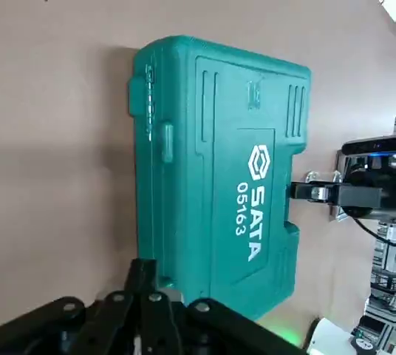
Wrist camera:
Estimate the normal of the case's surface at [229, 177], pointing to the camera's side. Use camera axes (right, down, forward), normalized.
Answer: [0.70, 0.14, -0.70]
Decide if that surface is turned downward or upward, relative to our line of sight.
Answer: Downward
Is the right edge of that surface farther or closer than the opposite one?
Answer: Farther
